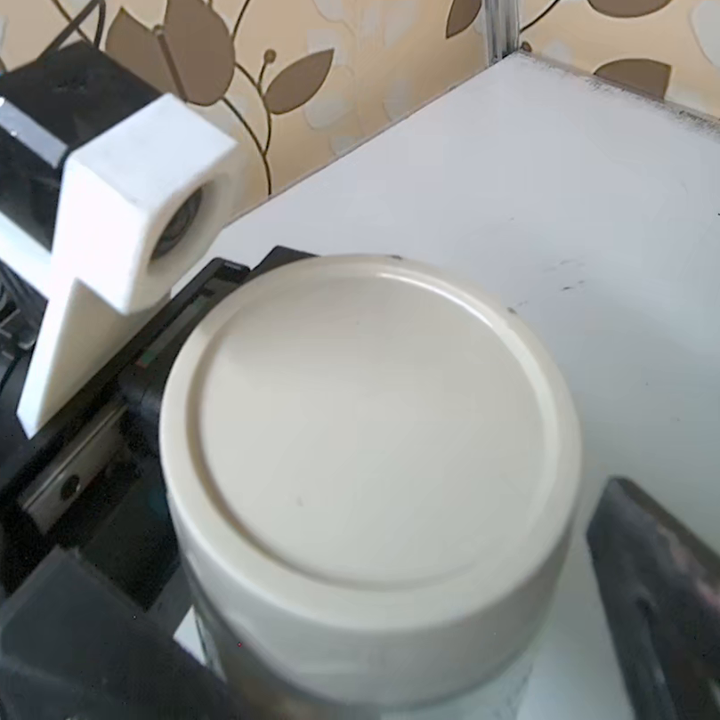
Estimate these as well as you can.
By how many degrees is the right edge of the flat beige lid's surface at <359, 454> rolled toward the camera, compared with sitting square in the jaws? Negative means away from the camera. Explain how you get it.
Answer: Normal (right, down, forward): (0.05, -0.58, -0.81)
Line between the fingertips: (0.99, -0.01, 0.12)
Result: 2
